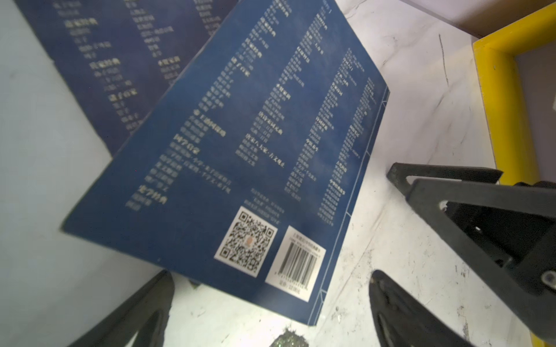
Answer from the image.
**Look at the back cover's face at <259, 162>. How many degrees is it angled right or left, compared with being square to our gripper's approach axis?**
Right by 35 degrees

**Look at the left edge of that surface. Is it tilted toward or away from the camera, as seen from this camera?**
Toward the camera

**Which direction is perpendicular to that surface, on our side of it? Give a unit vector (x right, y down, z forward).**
(0.55, -0.04, -0.83)

